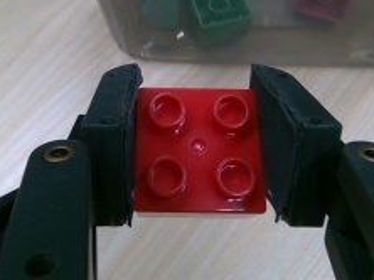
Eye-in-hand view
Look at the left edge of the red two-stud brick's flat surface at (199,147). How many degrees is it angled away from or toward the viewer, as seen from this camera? Toward the viewer by 8 deg
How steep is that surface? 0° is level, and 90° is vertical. 6 deg
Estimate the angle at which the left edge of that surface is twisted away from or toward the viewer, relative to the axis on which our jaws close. Toward the viewer by 3 deg
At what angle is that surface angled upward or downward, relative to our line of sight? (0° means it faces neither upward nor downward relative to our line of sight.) Upward by 17 deg
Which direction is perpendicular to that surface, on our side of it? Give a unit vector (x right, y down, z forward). (0.11, -0.30, -0.95)
